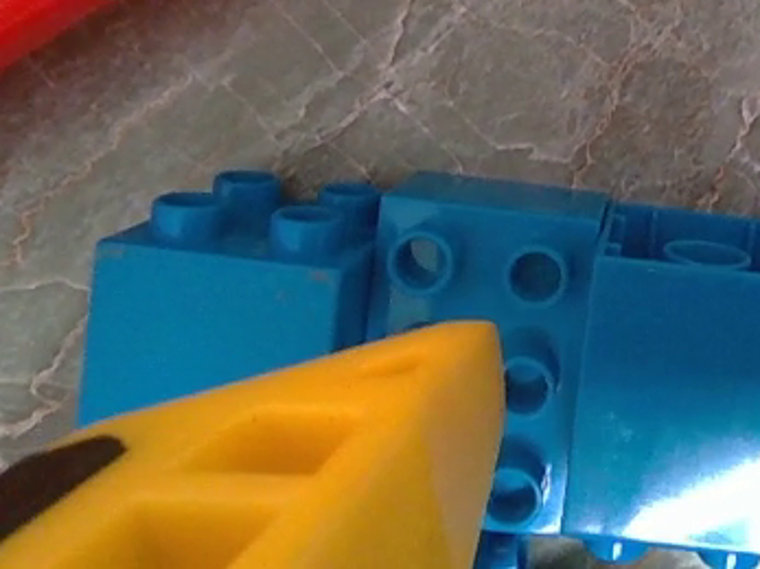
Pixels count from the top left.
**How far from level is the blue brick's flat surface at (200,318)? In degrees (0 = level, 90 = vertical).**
1°

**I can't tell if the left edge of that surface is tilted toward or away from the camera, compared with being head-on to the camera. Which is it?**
away

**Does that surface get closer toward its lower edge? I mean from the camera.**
nope

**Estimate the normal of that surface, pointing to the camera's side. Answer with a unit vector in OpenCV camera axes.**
(-0.29, 0.27, -0.92)

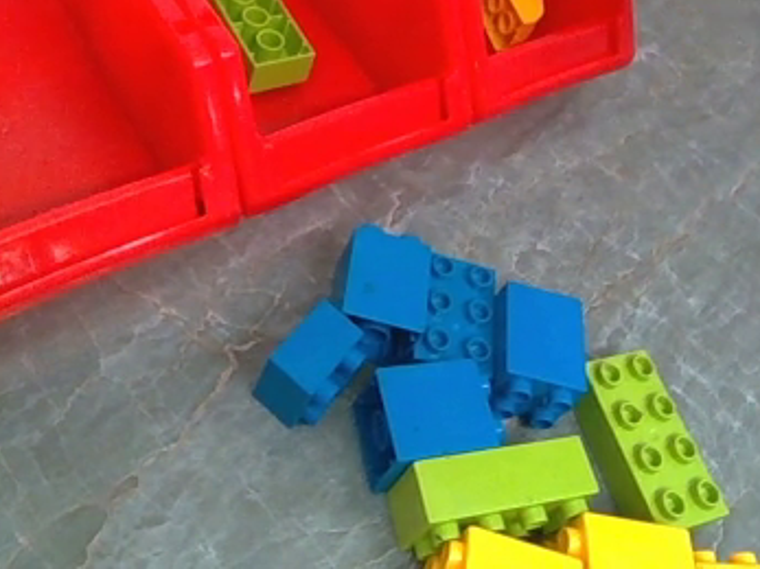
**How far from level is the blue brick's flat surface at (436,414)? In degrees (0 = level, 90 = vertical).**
2°

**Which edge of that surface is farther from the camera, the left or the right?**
right

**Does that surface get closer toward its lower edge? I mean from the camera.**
yep

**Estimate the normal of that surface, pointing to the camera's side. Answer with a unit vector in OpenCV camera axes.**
(0.28, -0.46, -0.84)

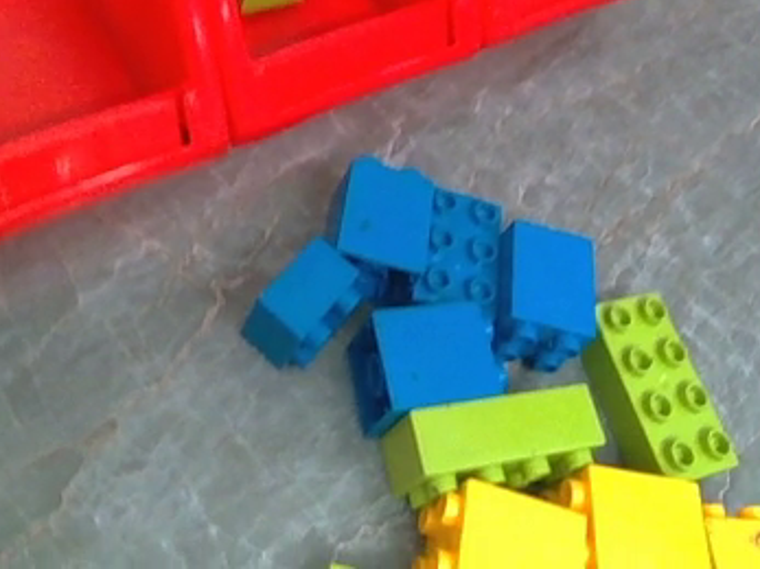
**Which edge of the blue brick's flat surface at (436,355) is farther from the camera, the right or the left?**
right

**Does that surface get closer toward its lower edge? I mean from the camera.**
yep

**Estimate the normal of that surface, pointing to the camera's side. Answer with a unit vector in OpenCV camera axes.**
(0.29, -0.36, -0.89)

